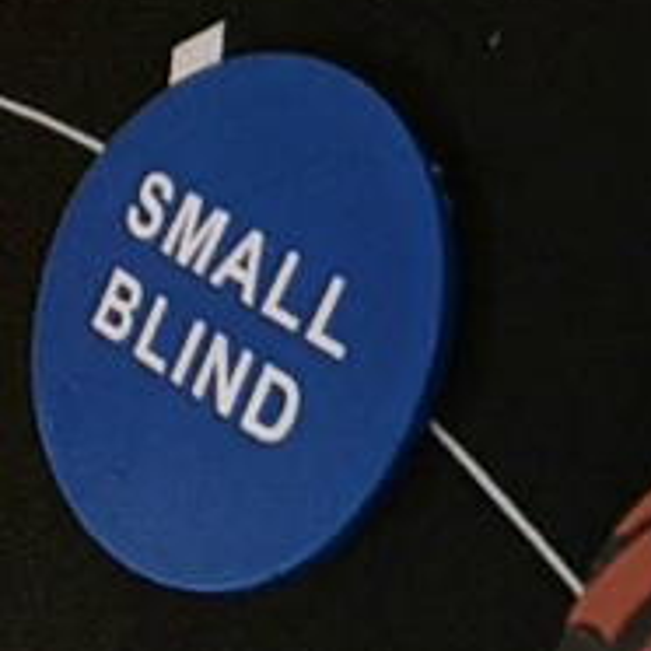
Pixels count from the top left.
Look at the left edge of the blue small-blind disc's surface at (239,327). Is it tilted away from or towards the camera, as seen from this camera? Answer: Away
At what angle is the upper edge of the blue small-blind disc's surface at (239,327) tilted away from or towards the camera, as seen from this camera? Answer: Away by 13 deg
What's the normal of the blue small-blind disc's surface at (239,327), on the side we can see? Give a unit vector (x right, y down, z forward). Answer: [-0.52, -0.18, -0.83]
